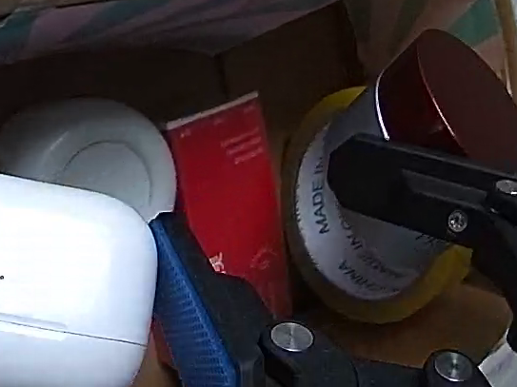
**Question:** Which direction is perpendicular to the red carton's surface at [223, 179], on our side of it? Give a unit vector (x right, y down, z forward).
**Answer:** x=0.67, y=0.06, z=-0.74

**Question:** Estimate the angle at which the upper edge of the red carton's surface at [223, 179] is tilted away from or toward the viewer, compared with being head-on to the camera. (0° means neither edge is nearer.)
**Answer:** 3 degrees toward the viewer

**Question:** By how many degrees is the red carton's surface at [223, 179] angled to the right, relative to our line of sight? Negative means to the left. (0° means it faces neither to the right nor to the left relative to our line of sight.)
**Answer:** 38

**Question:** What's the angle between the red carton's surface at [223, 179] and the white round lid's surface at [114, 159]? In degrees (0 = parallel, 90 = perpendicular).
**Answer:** 2 degrees

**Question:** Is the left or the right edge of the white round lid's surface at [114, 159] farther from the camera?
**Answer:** the right edge

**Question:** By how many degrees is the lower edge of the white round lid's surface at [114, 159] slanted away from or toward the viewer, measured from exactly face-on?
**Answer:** 3 degrees away from the viewer

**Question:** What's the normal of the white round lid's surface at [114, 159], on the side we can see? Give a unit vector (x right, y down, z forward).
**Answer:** x=0.68, y=0.09, z=-0.73

